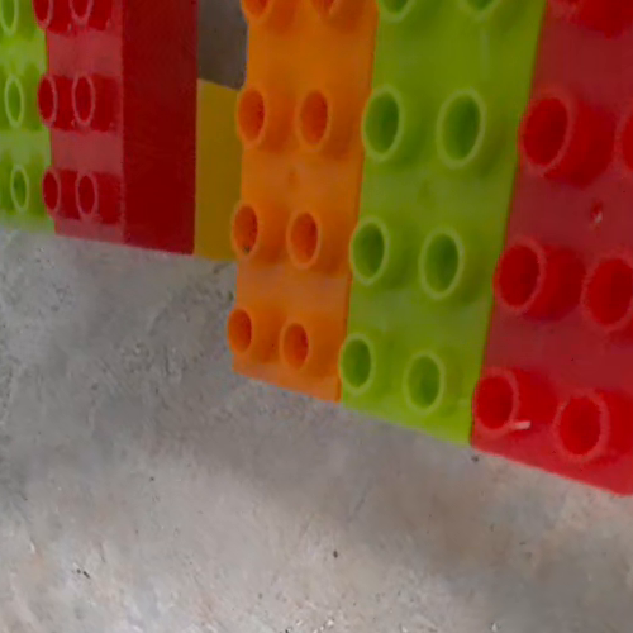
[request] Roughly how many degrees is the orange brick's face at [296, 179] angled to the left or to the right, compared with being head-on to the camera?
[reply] left by 46 degrees
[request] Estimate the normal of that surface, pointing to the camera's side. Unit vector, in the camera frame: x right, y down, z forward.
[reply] (-0.71, -0.02, -0.71)
